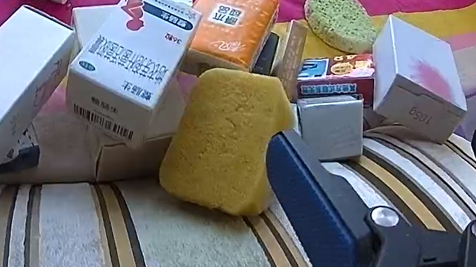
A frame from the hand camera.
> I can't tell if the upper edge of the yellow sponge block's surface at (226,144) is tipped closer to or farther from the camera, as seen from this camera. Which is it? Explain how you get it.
Normal (right, down, forward): x=-0.19, y=-0.24, z=-0.95
Result: farther
